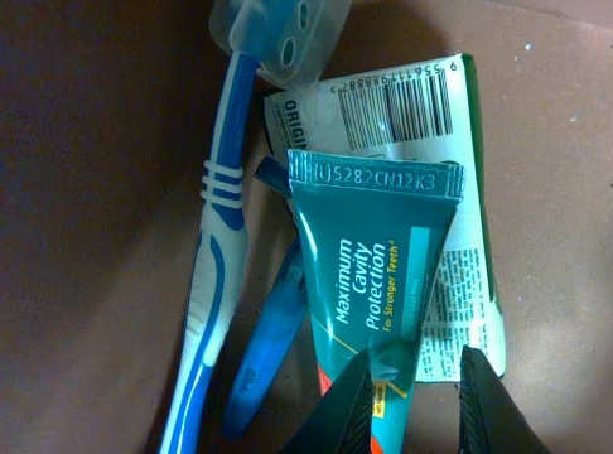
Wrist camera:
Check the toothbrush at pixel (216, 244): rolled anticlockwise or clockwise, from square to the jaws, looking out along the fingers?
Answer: Clockwise.
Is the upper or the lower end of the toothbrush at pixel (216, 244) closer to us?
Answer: Upper.
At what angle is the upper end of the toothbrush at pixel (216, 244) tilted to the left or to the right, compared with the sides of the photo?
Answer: 8° right.
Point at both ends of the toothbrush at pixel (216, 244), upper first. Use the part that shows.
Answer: (243, 53) and (189, 452)
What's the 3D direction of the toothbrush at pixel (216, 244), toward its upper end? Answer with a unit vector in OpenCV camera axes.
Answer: x=0.18, y=-0.93, z=-0.32
